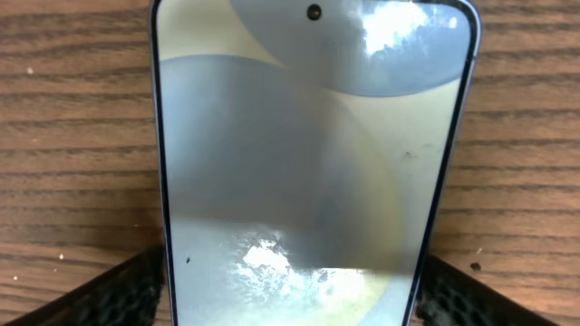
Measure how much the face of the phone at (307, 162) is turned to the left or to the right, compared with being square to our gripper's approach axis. 1 degree left.
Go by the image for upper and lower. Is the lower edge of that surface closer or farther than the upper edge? Farther.
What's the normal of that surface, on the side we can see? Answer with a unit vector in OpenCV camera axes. [-0.02, 0.28, -0.96]
